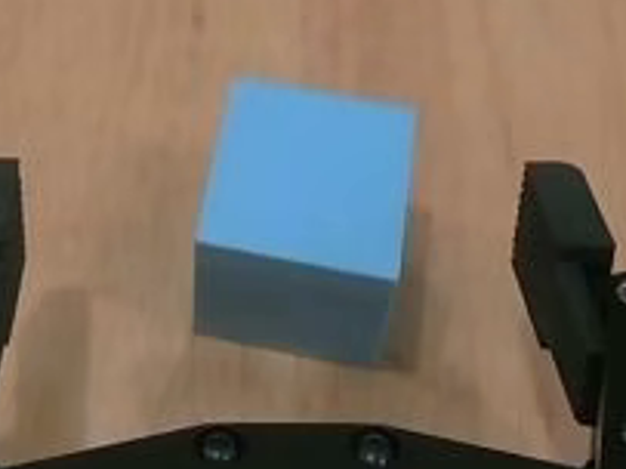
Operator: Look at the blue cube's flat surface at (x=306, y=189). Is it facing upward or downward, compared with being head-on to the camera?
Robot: upward
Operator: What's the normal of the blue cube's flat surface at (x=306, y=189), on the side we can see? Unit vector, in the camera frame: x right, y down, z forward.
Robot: (0.08, -0.48, -0.88)
